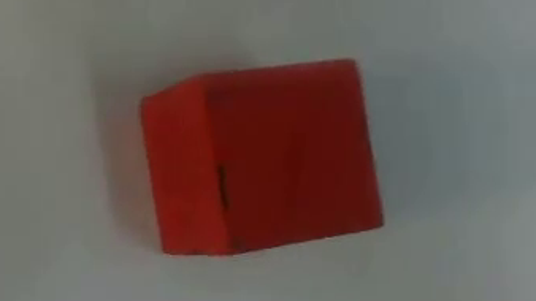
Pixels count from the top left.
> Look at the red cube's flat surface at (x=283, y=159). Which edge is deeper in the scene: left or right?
right
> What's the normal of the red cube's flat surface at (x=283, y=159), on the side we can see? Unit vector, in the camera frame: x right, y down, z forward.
x=0.42, y=-0.12, z=-0.90
